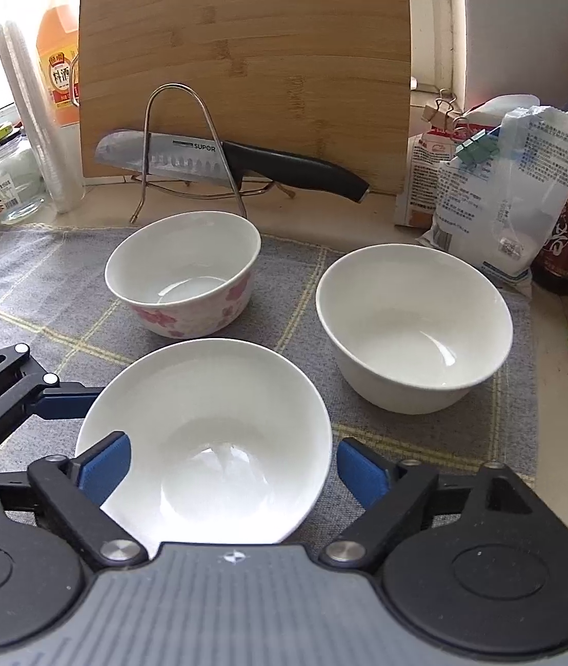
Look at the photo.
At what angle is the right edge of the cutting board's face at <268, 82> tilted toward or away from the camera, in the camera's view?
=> 20 deg toward the camera
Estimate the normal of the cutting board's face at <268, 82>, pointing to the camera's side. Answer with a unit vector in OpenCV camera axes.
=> (-0.32, 0.43, -0.84)
